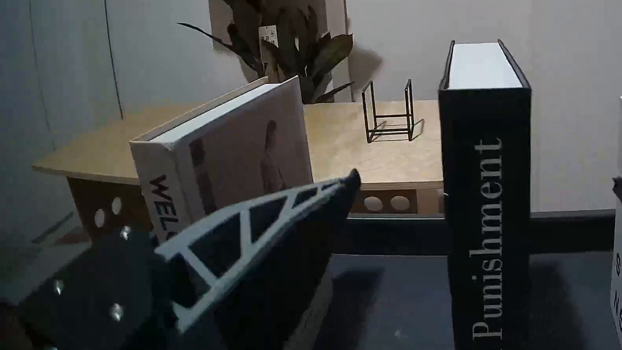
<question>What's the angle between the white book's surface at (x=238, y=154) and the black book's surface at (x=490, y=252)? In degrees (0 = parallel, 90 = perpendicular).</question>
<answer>88 deg</answer>
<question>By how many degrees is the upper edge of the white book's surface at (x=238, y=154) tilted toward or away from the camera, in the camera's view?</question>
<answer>3 deg toward</answer>
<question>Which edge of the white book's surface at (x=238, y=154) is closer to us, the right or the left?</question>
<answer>Left</answer>
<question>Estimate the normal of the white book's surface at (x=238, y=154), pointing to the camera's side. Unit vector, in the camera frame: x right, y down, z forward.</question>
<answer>x=0.92, y=0.03, z=-0.39</answer>
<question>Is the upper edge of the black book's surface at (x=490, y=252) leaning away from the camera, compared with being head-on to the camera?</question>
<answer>No</answer>
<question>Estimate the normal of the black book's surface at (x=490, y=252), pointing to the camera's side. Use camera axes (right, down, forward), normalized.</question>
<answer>x=-0.32, y=0.45, z=-0.83</answer>
